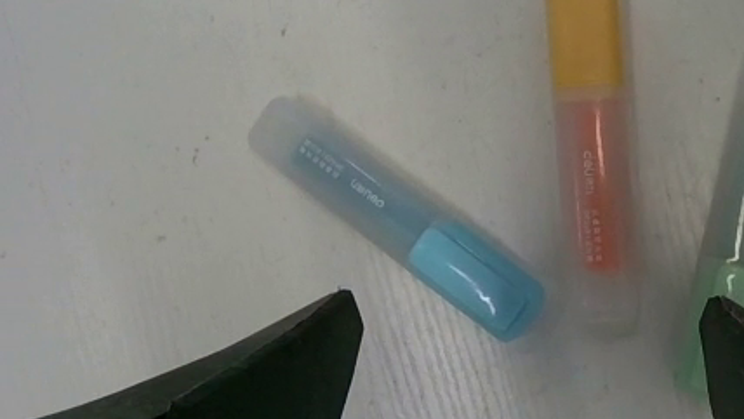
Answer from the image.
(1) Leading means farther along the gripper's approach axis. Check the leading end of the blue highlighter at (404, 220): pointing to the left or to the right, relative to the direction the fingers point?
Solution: left
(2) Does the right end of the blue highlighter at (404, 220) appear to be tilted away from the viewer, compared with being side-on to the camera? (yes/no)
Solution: no
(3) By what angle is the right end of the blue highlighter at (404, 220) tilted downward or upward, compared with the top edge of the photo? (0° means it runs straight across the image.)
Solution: down by 38 degrees
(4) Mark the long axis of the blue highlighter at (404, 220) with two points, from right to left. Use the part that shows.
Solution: (534, 320) and (262, 111)
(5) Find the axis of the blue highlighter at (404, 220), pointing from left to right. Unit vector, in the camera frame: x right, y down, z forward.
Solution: x=0.72, y=0.58, z=-0.38
